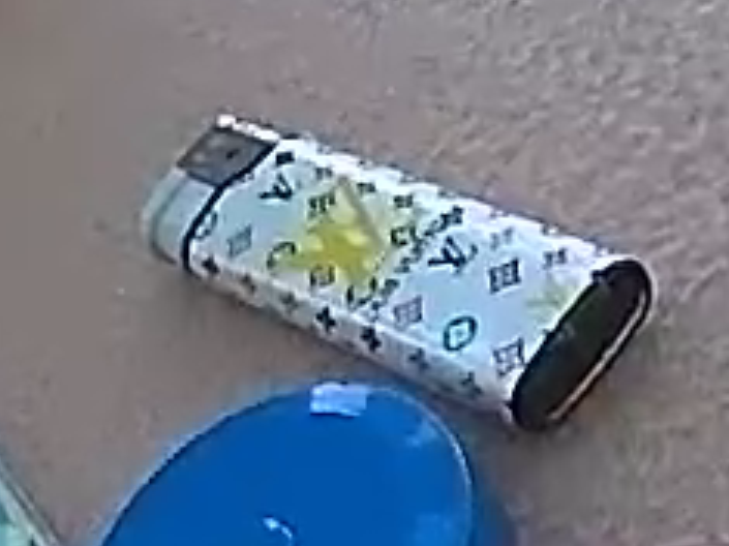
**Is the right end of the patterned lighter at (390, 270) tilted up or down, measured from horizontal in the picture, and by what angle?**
Down by 23 deg.

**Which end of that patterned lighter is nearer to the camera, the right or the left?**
The right end.

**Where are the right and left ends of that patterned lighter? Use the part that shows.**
(621, 371) and (158, 175)

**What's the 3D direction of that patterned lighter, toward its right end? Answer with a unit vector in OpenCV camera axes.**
[0.59, 0.27, -0.76]

